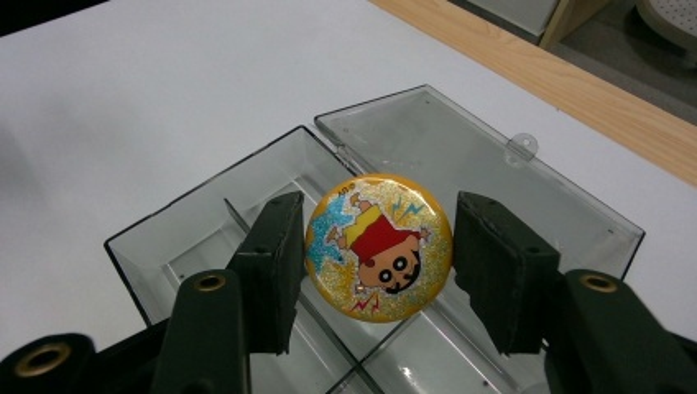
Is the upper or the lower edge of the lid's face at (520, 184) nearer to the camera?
Lower
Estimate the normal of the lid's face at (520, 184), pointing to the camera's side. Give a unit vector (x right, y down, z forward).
x=0.00, y=-0.55, z=-0.83
